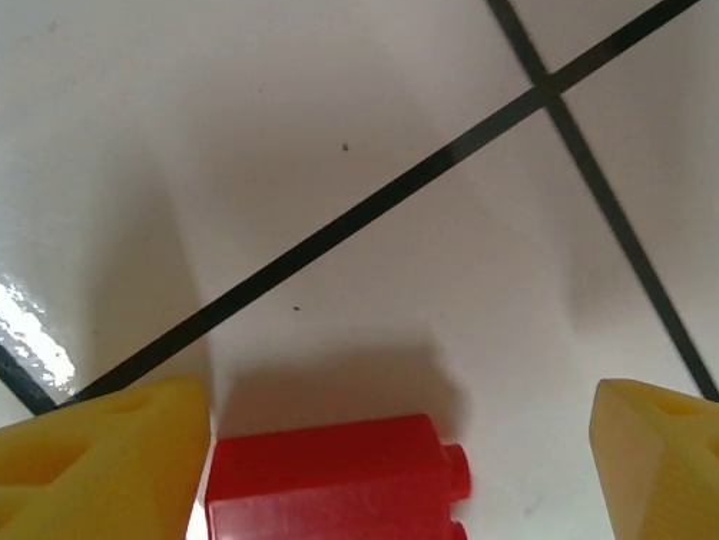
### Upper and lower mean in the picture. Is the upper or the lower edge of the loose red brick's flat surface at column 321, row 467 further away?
Upper.

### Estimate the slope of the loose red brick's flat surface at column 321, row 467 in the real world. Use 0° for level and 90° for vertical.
86°.

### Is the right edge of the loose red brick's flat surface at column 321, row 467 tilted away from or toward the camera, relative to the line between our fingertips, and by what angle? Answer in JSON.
{"direction": "toward", "degrees": 1}

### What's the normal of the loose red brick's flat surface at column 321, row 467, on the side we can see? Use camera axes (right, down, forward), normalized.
[-0.04, -0.93, -0.37]

